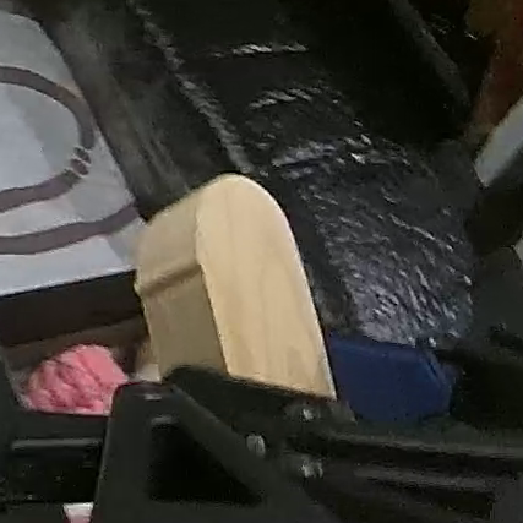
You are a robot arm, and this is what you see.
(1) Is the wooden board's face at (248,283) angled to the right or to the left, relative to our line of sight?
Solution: Right
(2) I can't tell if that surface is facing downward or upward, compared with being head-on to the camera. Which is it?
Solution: Up
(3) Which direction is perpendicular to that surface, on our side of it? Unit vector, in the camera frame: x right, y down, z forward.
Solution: x=0.70, y=-0.33, z=-0.64
